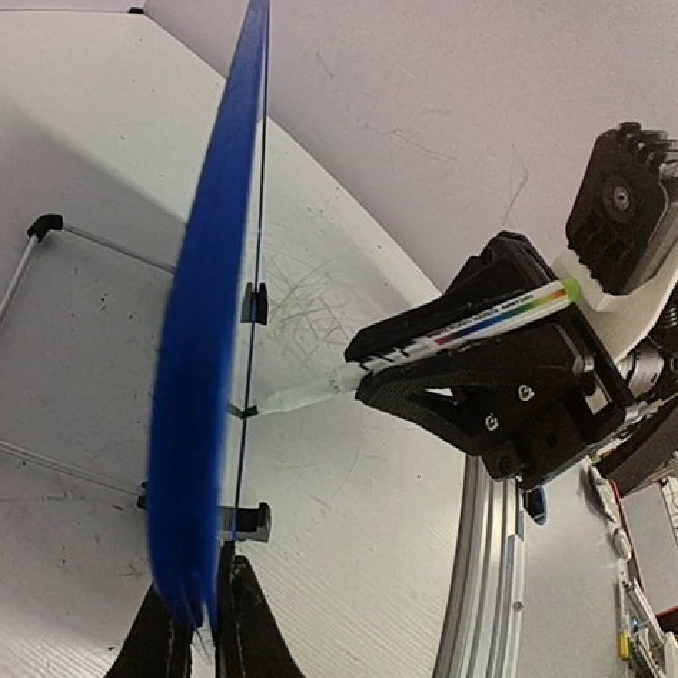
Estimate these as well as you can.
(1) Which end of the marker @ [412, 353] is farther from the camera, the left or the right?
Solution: right
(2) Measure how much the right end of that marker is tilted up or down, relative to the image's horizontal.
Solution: 21 degrees up
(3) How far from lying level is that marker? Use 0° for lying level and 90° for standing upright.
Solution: 52 degrees
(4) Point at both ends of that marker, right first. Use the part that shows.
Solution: [578, 284] and [243, 414]
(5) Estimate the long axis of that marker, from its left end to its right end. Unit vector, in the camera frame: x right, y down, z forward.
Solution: x=0.94, y=-0.34, z=0.08
